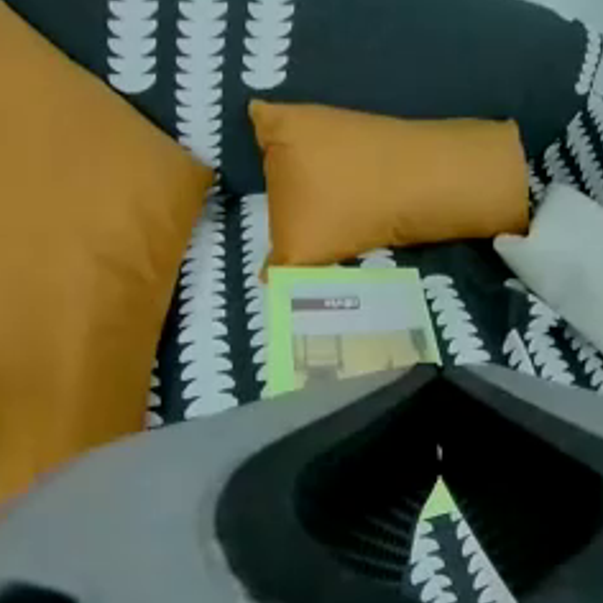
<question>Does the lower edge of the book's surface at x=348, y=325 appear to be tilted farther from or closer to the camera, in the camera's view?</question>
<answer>closer</answer>
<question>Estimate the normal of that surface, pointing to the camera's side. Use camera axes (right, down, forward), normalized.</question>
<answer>(0.05, -0.41, -0.91)</answer>
